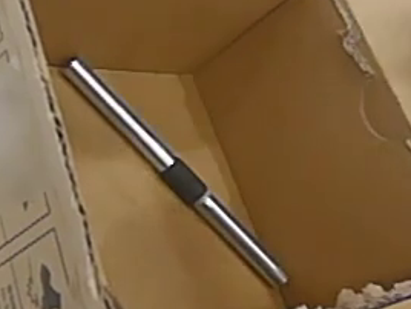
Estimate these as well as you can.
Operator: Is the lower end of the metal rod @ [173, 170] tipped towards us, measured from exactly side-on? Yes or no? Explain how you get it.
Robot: Ends: lower [284, 285]; upper [68, 61]
Axis, upper to lower (right, down, forward): (0.67, 0.70, 0.25)
Result: No
